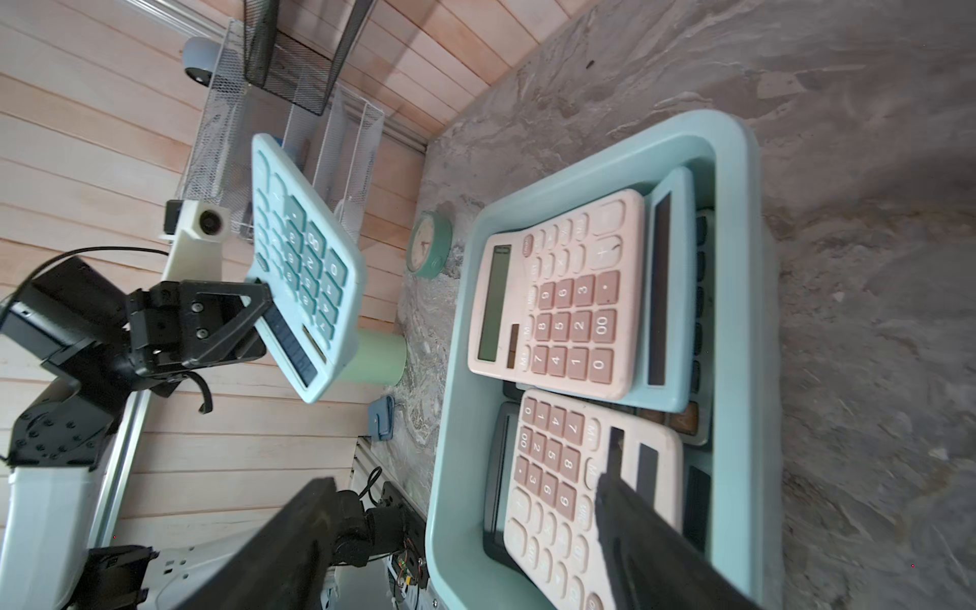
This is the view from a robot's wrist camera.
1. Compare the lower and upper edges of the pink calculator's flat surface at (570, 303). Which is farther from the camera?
upper
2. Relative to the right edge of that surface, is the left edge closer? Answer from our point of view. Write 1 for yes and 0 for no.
0
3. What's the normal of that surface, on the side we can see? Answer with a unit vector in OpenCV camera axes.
x=-0.81, y=-0.24, z=-0.53
